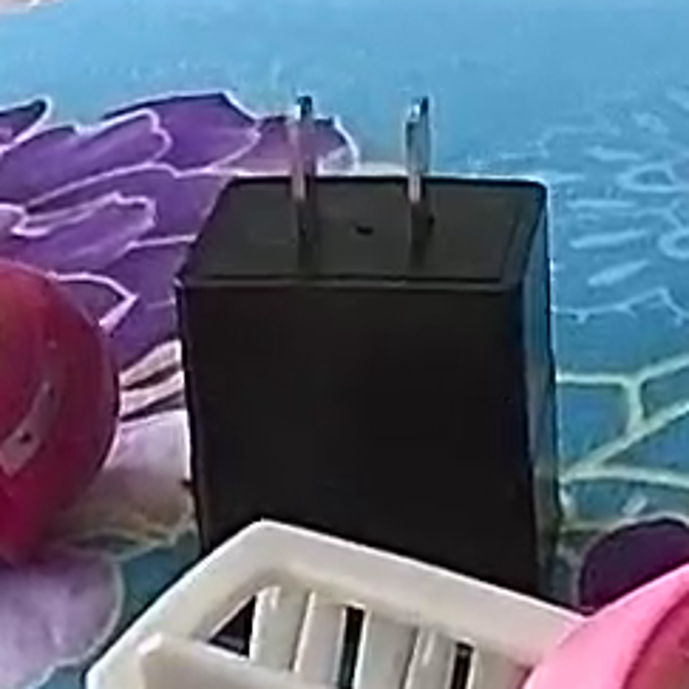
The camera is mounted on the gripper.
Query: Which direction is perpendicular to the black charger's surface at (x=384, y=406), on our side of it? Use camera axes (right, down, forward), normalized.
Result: [-0.18, 0.47, -0.86]
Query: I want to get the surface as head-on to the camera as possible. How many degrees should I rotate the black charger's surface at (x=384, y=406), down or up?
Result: Turn it up by 31°
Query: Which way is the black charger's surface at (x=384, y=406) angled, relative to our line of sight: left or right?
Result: Left
